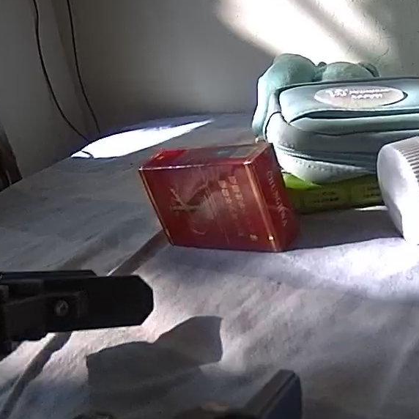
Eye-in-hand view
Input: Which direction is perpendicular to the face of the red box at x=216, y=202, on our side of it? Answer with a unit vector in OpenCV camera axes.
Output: [-0.59, 0.49, -0.64]
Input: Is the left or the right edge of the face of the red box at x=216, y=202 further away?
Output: Left.
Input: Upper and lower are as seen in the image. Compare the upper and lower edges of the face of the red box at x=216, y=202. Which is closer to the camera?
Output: Upper.
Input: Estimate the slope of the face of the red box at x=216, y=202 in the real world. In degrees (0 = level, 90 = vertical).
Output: 88°.
